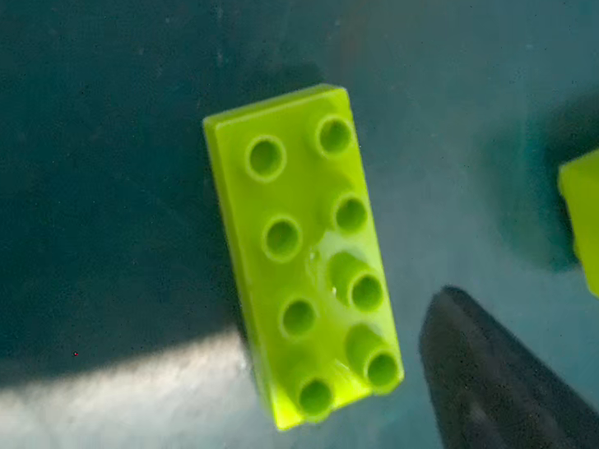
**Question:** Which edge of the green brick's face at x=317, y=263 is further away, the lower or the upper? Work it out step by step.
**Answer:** Normal (right, down, forward): [0.38, 0.24, -0.89]
Result: Lower.

